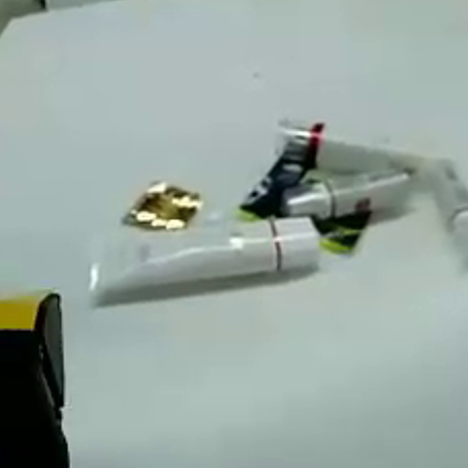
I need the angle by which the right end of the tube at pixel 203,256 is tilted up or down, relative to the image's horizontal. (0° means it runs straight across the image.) up by 7°
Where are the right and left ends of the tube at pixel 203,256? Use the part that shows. 319,238 and 87,267
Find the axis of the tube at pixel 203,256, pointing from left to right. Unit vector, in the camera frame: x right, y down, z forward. x=0.99, y=-0.15, z=0.01
